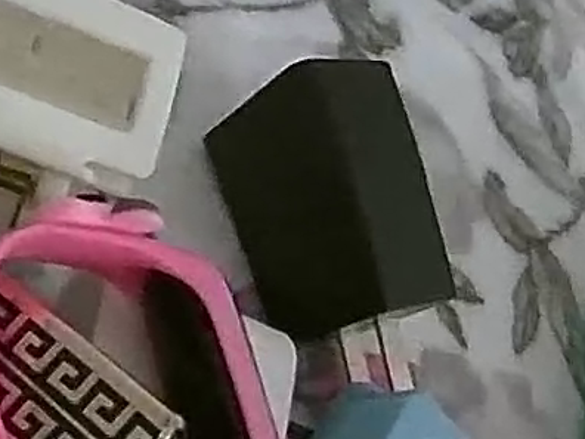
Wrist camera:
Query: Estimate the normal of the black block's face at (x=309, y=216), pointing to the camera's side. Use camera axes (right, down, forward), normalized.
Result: (-0.70, 0.17, -0.70)
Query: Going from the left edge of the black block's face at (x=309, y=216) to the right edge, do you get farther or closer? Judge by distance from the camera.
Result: closer
